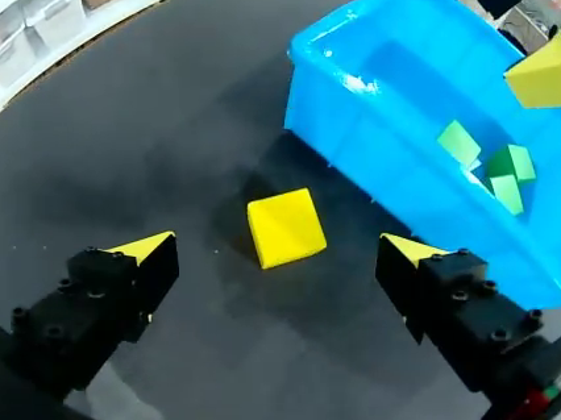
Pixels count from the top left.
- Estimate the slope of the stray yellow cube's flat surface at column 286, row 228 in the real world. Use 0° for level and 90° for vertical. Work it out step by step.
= Normal (right, down, forward): [0.12, -0.26, -0.96]
Up: [0.12, -0.26, -0.96]
Result: 1°.
